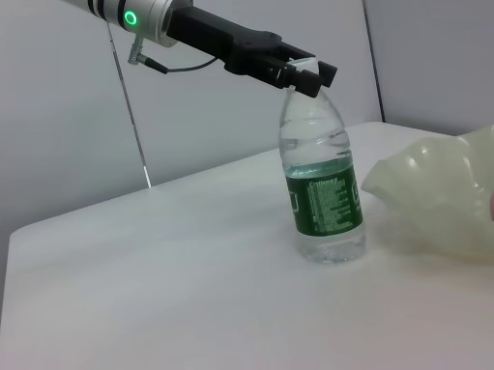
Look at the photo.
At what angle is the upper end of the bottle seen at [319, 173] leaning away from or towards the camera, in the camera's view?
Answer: 11° towards the camera
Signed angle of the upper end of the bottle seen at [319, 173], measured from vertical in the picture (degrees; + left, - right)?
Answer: 11
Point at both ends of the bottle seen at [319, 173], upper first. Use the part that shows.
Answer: [302, 86] and [337, 263]
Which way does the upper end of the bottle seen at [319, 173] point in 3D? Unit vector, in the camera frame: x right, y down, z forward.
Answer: (-0.19, -0.97, -0.18)
